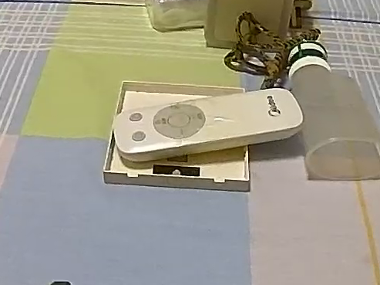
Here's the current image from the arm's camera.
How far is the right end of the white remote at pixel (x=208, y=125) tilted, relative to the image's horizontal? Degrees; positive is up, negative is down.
10

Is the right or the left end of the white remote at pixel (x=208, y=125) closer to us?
the left end

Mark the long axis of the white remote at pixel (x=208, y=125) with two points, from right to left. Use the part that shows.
(x=301, y=109) and (x=114, y=142)

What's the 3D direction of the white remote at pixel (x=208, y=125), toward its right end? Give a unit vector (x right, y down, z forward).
[0.98, -0.18, 0.12]

